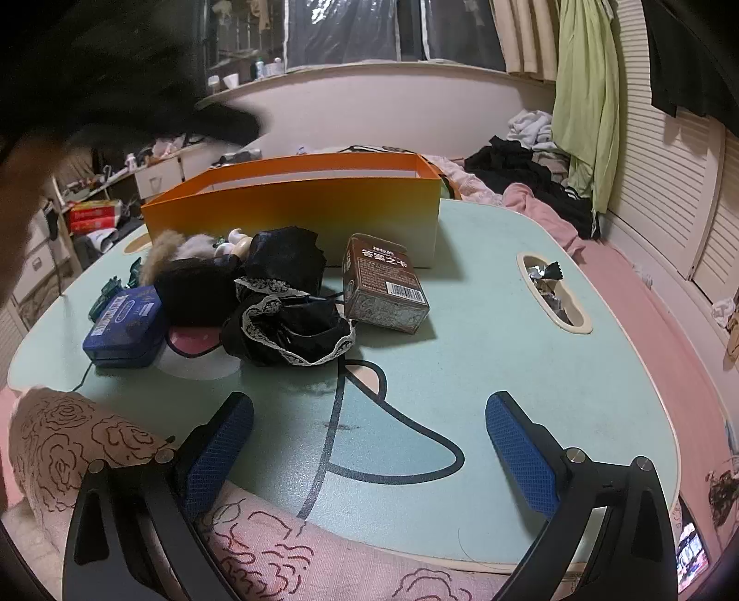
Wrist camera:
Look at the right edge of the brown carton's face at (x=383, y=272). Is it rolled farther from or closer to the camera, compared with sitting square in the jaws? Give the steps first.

Normal (right, down, forward): x=0.32, y=-0.74, z=-0.59
Line between the fingertips: x=1.00, y=0.00, z=0.01
Result: farther

